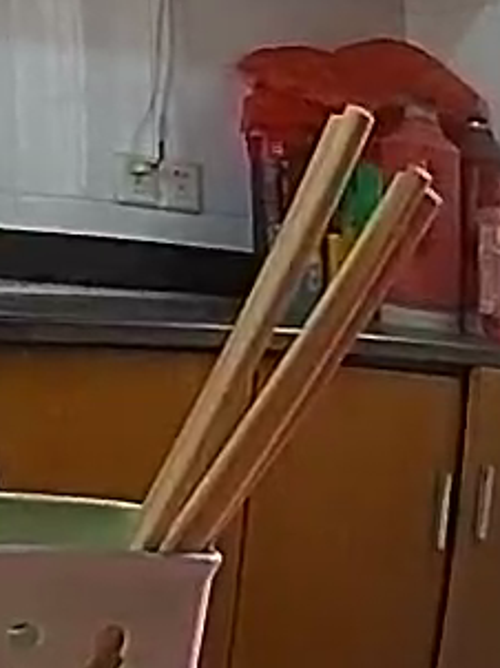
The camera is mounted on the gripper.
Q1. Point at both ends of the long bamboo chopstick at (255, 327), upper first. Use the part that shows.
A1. (355, 104) and (143, 546)

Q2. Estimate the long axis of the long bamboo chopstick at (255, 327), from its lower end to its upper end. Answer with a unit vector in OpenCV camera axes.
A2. x=0.47, y=-0.88, z=-0.10

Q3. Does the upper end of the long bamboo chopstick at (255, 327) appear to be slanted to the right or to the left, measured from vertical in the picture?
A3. Right.

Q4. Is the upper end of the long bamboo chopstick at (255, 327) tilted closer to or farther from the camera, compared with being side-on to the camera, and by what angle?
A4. 5° closer.

